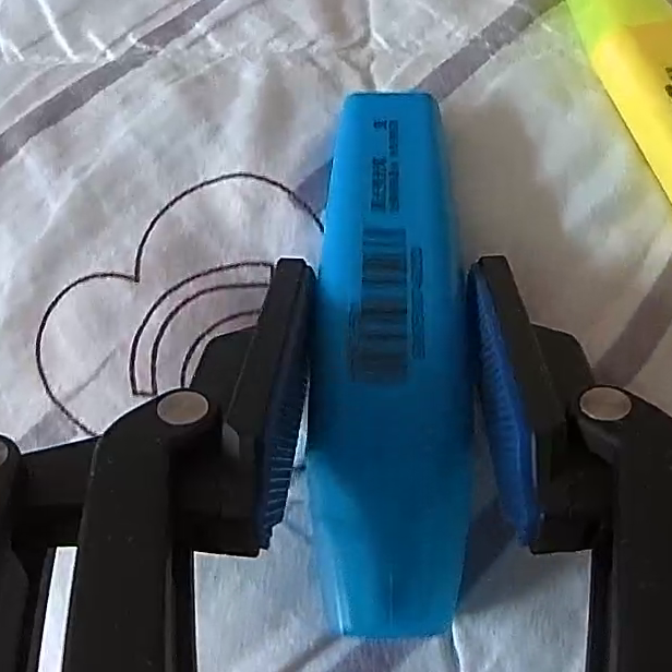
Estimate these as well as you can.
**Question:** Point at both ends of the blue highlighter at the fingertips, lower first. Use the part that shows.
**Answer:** <382, 638> and <392, 91>

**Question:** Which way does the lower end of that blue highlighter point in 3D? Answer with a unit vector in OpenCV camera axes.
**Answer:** (-0.06, 0.93, -0.35)

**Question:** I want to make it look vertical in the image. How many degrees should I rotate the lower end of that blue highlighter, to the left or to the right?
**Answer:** Turn it 1 degree right

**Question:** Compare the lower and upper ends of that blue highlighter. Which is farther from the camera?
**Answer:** Upper

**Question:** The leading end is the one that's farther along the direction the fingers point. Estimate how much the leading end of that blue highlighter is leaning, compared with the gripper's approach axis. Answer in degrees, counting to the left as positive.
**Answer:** -2

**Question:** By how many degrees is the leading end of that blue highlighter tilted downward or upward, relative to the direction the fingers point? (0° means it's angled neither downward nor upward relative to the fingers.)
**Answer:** 34 degrees up

